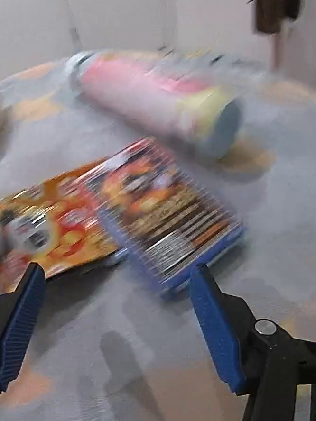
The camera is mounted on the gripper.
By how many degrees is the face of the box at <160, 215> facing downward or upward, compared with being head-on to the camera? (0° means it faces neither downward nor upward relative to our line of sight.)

30° up.

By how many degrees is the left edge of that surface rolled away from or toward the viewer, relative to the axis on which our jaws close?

13° away.

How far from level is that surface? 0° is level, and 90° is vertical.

6°.

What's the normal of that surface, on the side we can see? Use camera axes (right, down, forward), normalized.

(-0.11, -0.51, -0.86)

